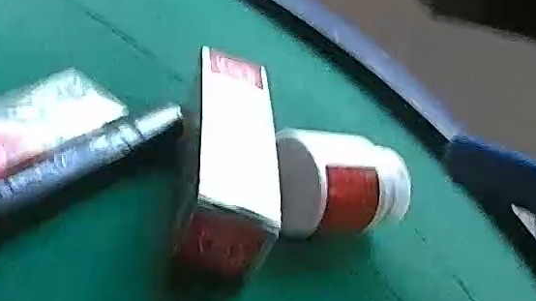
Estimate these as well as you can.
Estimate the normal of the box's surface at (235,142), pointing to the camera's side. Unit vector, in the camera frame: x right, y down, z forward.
[0.39, -0.75, -0.53]
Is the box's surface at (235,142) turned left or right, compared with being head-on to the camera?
Right.
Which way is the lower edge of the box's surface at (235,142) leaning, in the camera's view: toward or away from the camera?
Toward the camera.
